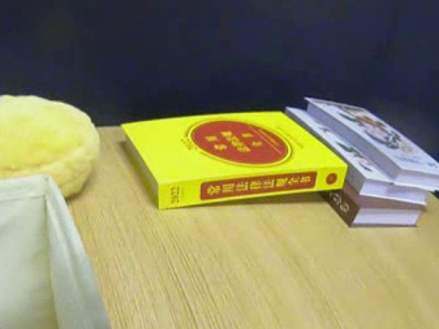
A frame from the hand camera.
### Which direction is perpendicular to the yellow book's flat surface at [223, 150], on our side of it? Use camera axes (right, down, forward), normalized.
(0.08, -0.85, -0.52)

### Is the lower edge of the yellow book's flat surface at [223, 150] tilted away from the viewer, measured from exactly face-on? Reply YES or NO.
NO

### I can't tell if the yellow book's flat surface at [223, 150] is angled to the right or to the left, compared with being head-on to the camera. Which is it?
Right.

